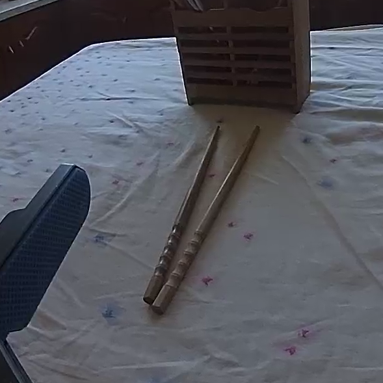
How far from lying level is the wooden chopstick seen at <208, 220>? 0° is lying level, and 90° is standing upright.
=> 1 degree
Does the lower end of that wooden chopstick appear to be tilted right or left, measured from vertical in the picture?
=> left
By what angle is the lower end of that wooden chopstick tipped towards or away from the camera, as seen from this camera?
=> towards by 48 degrees
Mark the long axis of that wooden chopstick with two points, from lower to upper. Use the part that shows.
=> <155, 312> and <259, 126>
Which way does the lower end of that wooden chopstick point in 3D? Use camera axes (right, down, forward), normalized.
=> (-0.38, 0.58, -0.72)
